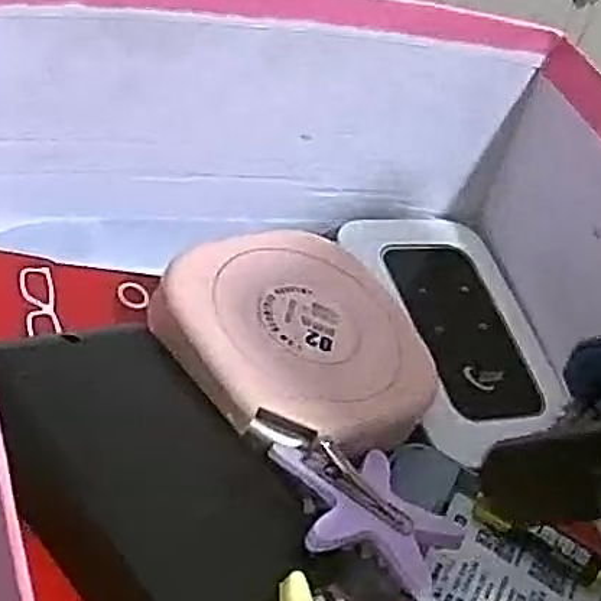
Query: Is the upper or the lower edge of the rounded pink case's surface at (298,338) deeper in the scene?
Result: upper
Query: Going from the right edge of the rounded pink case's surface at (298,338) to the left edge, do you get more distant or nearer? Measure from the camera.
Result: nearer
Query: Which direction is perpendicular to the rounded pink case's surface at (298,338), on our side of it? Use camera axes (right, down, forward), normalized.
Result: [0.40, -0.68, -0.62]
